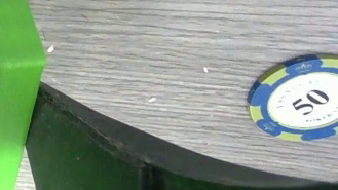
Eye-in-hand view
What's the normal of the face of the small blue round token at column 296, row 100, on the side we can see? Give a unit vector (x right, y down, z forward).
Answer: [0.23, 0.58, -0.78]
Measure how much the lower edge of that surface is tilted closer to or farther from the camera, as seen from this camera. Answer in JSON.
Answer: {"direction": "farther", "degrees": 38}
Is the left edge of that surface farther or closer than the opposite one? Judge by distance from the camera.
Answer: Closer
